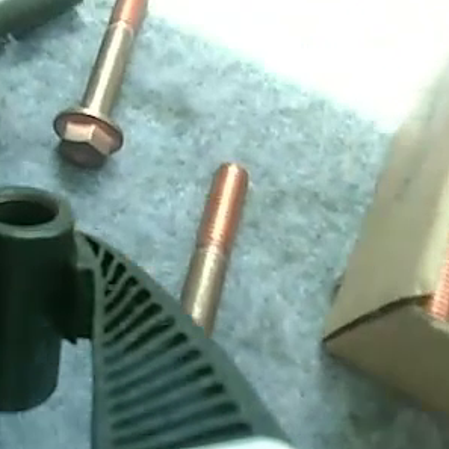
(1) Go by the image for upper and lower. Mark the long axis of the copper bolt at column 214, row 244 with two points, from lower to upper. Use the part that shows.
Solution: column 191, row 328 and column 235, row 163
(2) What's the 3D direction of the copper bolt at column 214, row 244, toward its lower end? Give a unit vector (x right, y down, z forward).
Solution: [-0.24, 0.86, -0.46]
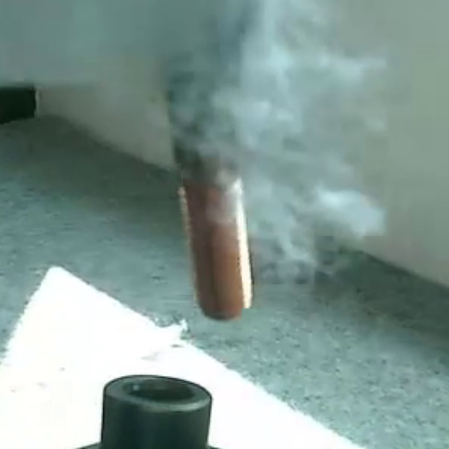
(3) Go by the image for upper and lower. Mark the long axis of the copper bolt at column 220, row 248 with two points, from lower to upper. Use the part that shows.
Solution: column 228, row 319 and column 211, row 175
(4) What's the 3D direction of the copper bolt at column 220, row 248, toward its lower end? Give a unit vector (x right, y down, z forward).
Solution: [0.10, 0.84, 0.53]
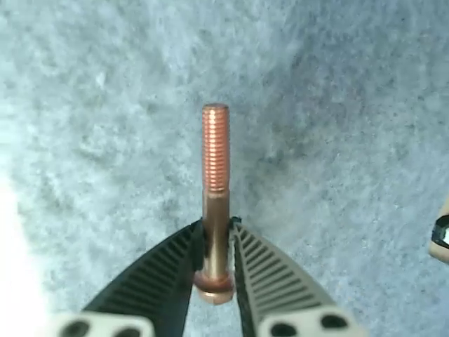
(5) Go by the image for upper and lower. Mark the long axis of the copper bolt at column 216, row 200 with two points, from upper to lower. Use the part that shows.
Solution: column 216, row 103 and column 215, row 303
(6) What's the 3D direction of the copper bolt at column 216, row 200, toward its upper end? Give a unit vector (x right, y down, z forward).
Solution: [0.01, -0.95, -0.30]
